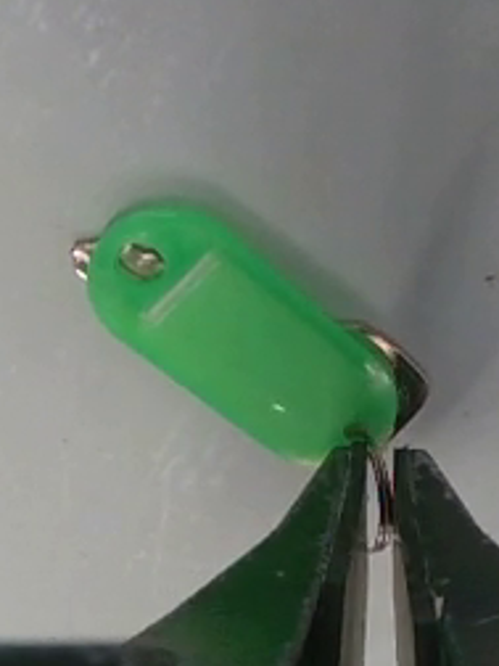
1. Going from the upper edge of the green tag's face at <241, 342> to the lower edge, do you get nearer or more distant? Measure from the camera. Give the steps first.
Normal (right, down, forward): x=-0.11, y=0.49, z=-0.86
Result: More distant.
